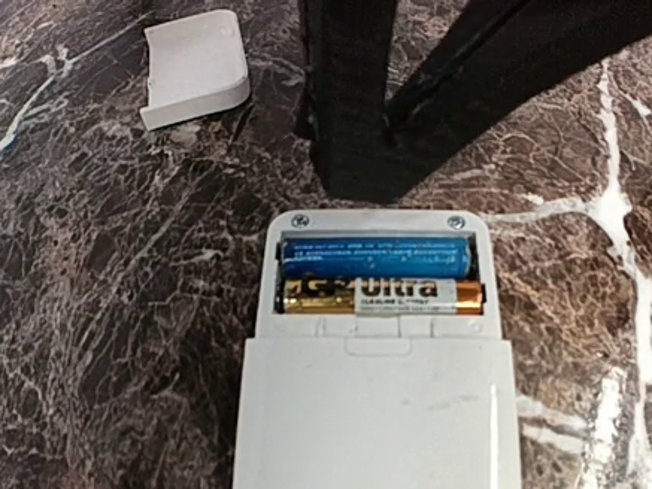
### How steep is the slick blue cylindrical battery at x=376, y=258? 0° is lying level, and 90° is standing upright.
1 degree

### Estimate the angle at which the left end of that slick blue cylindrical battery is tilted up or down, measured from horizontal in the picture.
1 degree up

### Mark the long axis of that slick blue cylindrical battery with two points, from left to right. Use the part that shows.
x=281, y=257 and x=470, y=261

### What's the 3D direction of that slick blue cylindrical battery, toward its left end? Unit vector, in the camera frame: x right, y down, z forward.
[-1.00, -0.01, 0.09]

